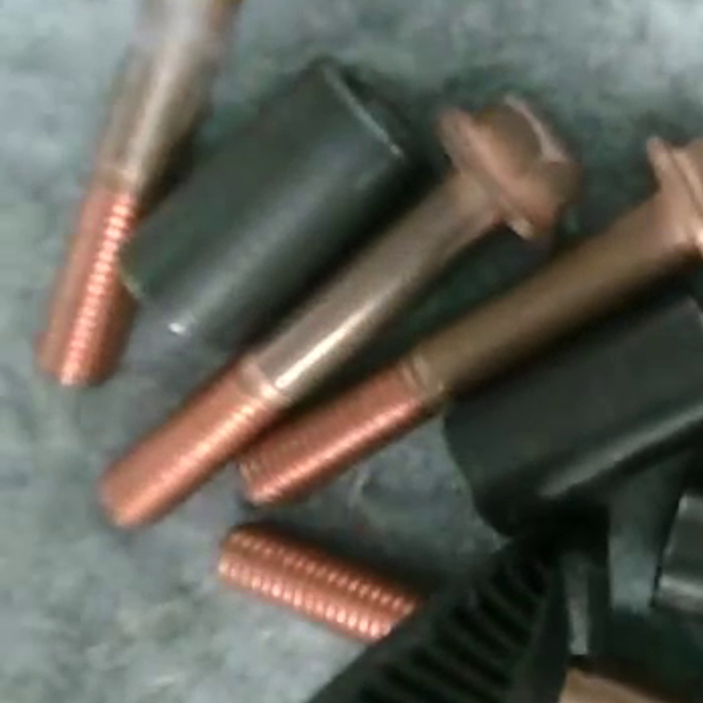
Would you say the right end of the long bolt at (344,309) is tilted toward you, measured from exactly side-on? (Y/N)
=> Y
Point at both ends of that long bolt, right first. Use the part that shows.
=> (545,124) and (115,521)
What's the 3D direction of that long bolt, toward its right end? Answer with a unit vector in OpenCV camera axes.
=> [0.65, -0.62, -0.44]
